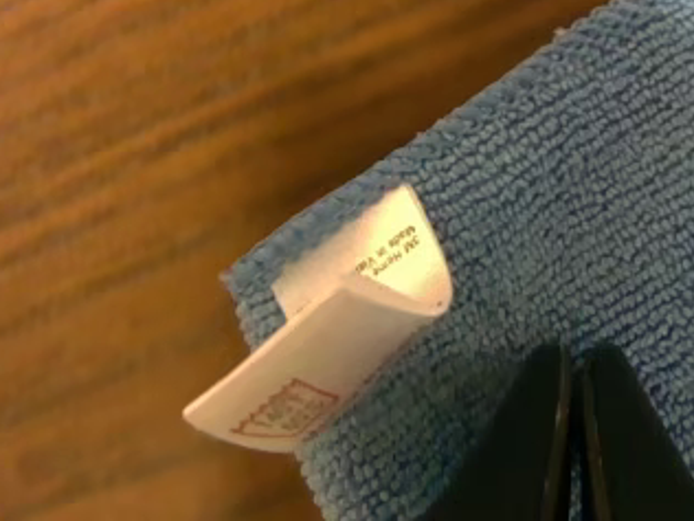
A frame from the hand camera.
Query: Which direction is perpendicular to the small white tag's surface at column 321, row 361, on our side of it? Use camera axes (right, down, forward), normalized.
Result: (0.23, 0.60, -0.77)
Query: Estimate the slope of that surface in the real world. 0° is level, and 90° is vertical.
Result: 47 deg.
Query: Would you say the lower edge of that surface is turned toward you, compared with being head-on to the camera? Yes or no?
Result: No.
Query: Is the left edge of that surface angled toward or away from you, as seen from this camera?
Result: Toward.
